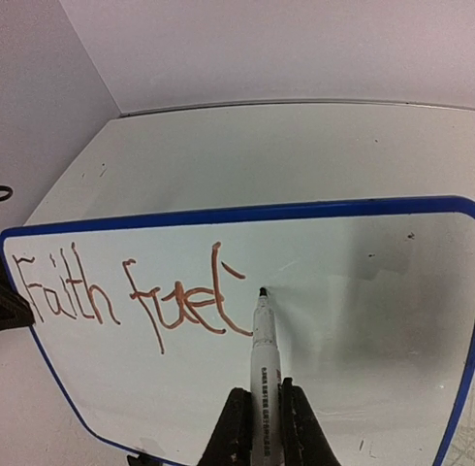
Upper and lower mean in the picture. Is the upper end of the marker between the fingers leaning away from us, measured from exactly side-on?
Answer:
Yes
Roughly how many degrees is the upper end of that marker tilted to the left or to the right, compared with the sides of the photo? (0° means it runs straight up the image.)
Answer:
1° to the left
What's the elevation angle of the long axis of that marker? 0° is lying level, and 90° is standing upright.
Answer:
28°
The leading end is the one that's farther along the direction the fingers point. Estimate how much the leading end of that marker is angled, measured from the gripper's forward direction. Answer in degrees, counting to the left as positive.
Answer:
0
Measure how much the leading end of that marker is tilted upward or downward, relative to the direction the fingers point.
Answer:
4° downward
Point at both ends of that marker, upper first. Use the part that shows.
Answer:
(264,287) and (266,465)
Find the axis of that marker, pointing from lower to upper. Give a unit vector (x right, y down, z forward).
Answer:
[0.07, -0.37, 0.93]
